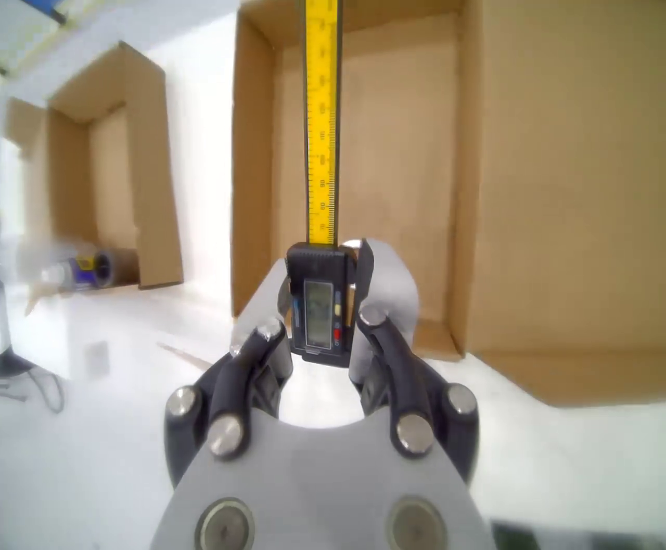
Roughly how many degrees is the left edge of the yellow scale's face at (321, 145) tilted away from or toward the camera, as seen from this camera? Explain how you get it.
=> Normal (right, down, forward): (-0.06, 0.39, -0.92)
Result: Away from the camera by 6°
